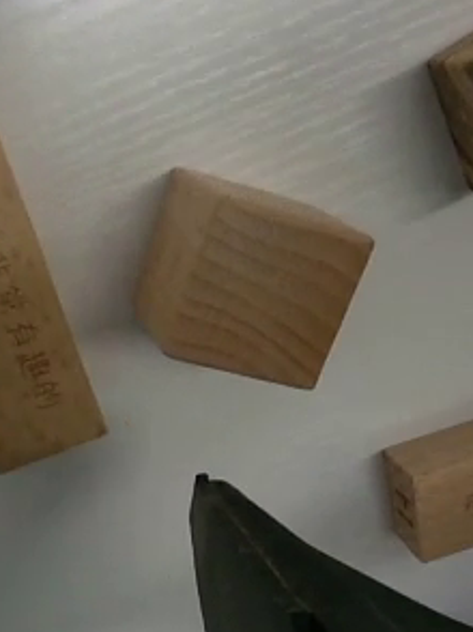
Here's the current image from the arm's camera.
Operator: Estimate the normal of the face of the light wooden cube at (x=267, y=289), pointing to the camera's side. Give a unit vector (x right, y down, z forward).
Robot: (0.27, 0.31, -0.91)
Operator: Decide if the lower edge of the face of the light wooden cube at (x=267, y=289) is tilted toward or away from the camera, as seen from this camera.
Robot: Away
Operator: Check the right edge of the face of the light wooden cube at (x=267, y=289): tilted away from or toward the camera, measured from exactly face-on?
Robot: Away
